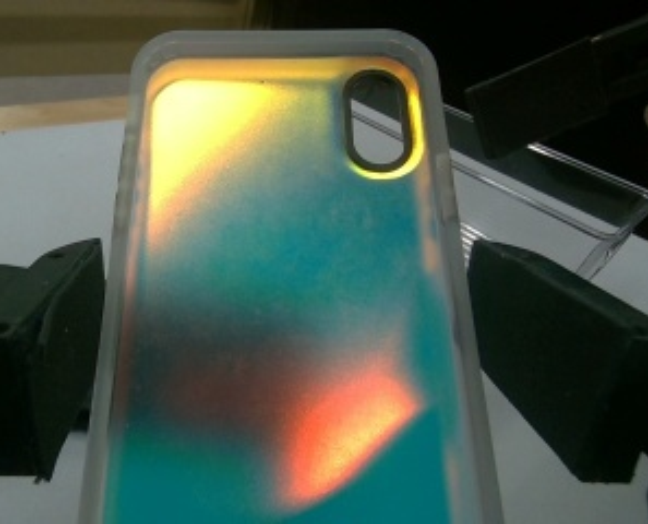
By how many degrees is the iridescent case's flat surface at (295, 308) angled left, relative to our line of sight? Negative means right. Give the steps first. Normal (right, down, forward): x=0.13, y=-0.29, z=-0.95
Result: -5
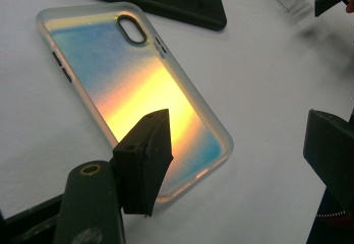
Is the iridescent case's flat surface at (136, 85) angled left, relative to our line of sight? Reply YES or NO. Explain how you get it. Normal (right, down, forward): x=0.30, y=-0.43, z=-0.85
Result: NO
